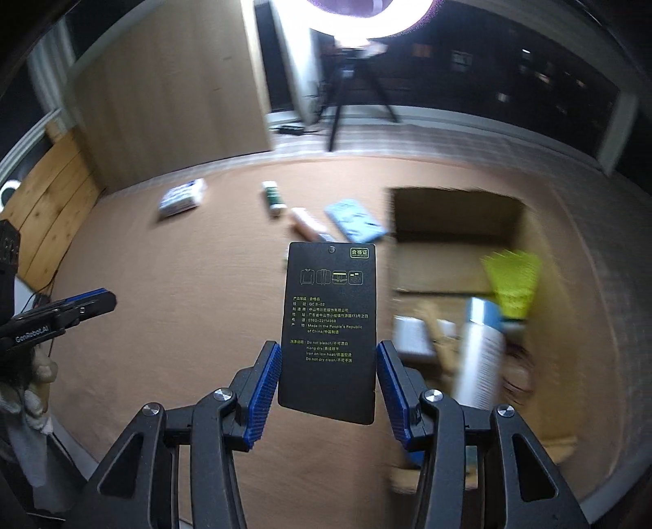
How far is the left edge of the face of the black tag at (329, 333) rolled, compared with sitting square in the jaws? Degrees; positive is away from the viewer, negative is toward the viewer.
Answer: 4
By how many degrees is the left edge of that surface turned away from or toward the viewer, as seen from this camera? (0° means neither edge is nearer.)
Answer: Away by 3 deg
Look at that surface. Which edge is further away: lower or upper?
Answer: Upper
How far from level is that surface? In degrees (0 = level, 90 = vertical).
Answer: 10 deg
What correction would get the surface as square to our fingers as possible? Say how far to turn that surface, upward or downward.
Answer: Turn it down by 35 deg
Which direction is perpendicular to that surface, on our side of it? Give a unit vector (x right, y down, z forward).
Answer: (-0.07, -0.42, -0.91)
